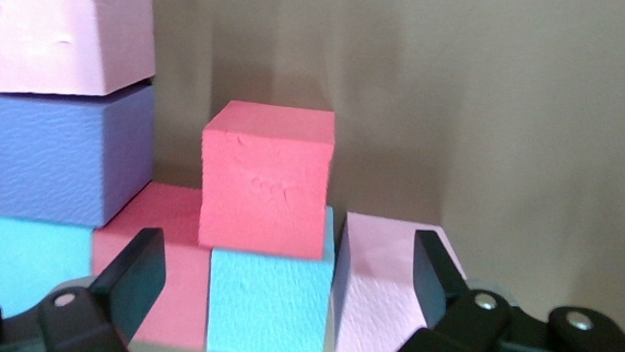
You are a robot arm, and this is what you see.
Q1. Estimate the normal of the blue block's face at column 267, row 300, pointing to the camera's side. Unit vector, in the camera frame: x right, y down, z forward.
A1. [0.01, 0.37, -0.93]

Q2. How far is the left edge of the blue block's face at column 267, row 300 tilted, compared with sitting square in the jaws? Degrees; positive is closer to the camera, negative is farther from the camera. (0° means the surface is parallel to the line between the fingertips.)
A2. 1

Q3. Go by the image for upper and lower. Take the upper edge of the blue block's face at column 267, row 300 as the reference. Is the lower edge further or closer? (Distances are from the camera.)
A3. Further.

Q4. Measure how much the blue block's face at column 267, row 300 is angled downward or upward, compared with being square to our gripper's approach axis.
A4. Down by 6°.

